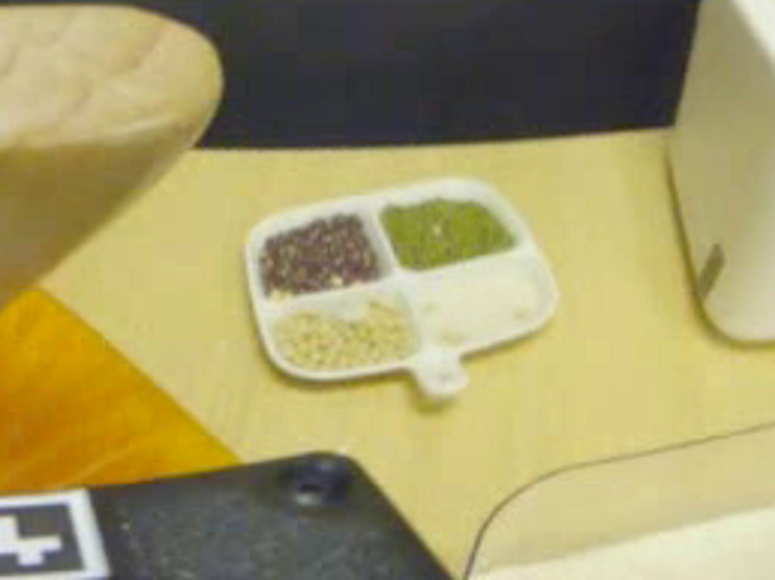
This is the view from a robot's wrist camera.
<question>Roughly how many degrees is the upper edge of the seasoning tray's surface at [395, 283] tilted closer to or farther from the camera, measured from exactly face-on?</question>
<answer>47 deg farther</answer>
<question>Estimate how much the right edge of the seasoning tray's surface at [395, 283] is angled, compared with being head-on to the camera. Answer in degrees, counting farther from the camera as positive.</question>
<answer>8</answer>
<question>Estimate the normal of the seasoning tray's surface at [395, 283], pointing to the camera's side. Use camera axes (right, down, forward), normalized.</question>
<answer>x=0.09, y=-0.73, z=-0.68</answer>
